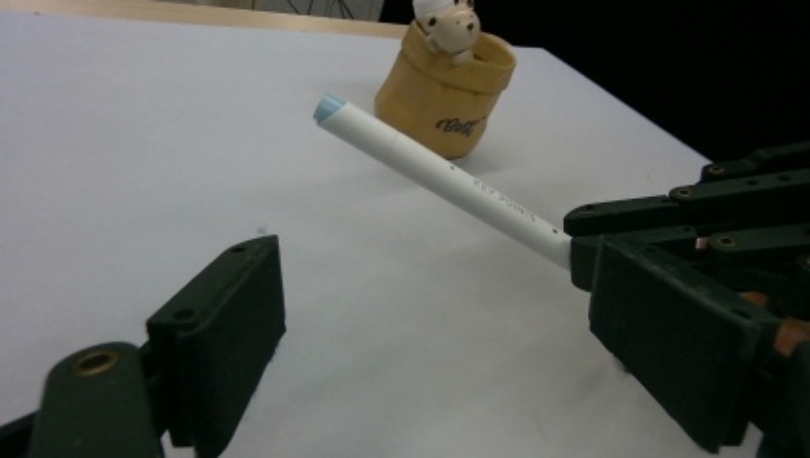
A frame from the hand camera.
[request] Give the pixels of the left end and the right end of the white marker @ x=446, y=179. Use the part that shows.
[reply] x=319, y=102 and x=575, y=257
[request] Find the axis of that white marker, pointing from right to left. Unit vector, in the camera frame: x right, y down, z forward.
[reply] [-0.85, -0.48, -0.19]
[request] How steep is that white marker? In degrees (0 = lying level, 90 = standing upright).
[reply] 12 deg
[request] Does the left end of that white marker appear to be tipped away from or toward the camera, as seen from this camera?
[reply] toward
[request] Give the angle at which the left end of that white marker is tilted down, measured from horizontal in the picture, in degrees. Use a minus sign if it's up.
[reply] -31
